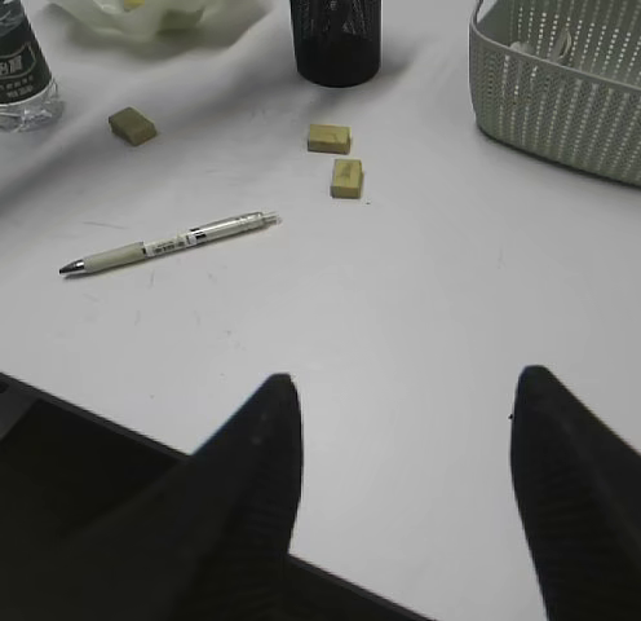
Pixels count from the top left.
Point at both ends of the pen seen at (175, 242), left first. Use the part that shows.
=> (60, 273) and (278, 215)
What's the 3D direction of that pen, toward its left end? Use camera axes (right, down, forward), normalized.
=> [-0.94, 0.30, -0.13]
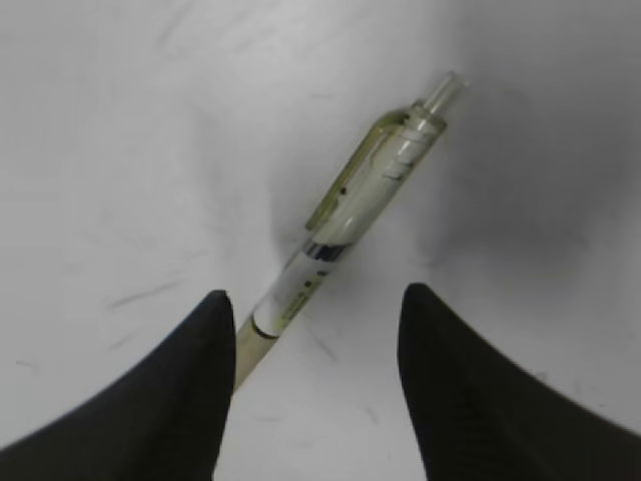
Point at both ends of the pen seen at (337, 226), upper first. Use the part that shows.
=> (451, 71) and (224, 380)
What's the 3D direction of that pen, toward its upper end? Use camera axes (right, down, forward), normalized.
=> [0.55, -0.75, -0.37]
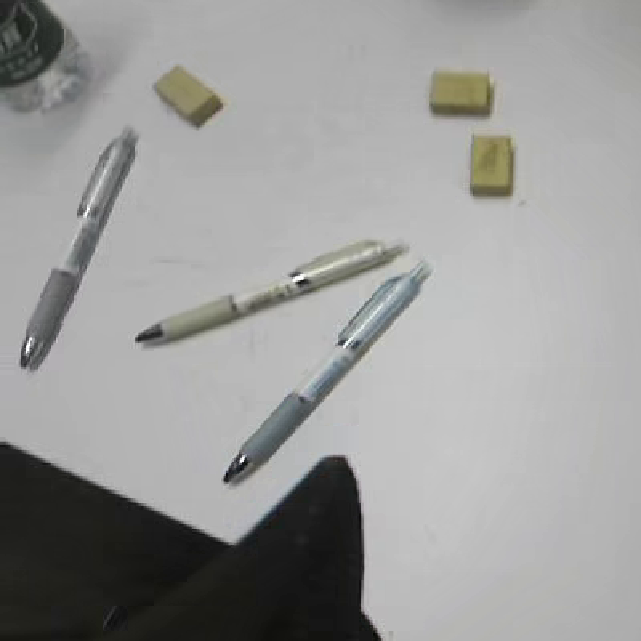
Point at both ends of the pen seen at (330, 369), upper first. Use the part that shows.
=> (424, 261) and (229, 484)
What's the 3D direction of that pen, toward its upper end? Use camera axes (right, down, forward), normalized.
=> [0.65, -0.75, 0.07]
